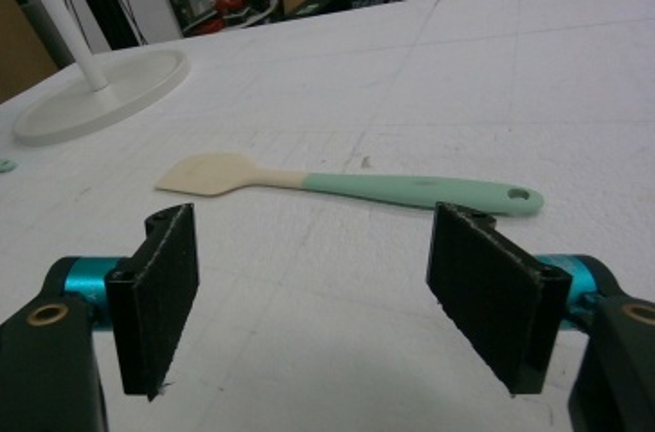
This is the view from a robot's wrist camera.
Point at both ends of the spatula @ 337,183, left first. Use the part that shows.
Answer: 158,167 and 542,203
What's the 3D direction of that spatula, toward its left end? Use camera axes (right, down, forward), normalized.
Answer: (-0.88, -0.13, 0.45)
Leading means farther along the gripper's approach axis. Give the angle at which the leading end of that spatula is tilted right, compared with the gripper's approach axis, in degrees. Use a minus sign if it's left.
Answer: -54
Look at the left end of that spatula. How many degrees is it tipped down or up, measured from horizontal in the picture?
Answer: 5 deg up.
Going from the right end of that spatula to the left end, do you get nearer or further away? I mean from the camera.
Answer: Further away.
